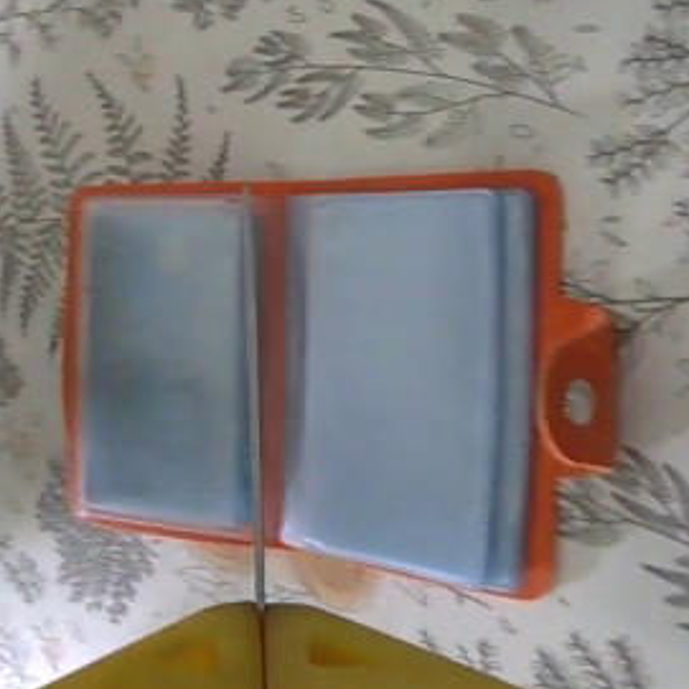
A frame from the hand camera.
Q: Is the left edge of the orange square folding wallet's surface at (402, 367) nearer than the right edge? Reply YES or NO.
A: NO
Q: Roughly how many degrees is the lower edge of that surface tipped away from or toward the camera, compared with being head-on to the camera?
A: 4° away
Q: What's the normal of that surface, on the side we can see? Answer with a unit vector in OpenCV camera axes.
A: (-0.54, 0.04, -0.84)
